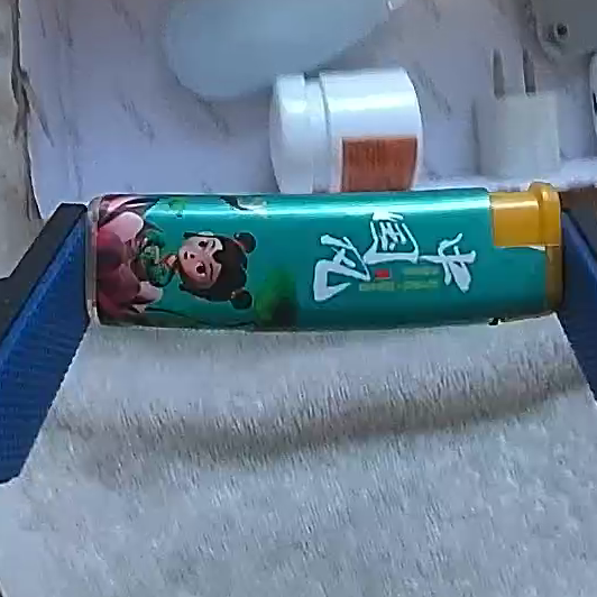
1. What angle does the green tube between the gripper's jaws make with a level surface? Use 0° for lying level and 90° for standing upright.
5 deg.
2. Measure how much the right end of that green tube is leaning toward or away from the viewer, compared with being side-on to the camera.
0 deg.
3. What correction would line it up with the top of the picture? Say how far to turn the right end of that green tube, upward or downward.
Turn it downward by 1 deg.
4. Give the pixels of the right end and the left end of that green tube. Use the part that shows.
562,251 and 87,260
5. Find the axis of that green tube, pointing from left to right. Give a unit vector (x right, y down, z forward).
[1.00, -0.01, -0.04]
